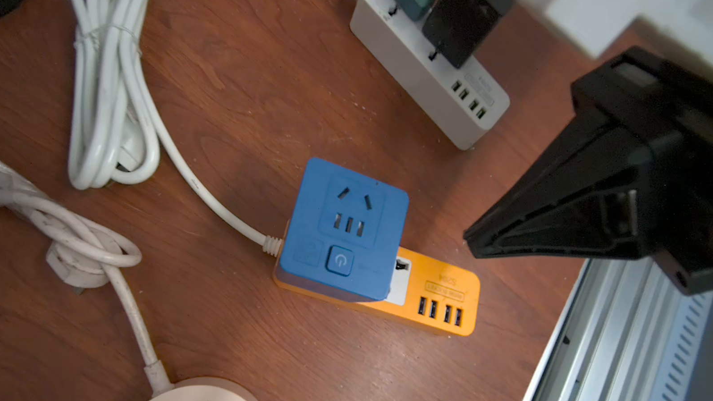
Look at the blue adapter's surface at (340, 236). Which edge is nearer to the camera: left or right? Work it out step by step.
Normal (right, down, forward): x=0.23, y=-0.35, z=-0.91
Result: left
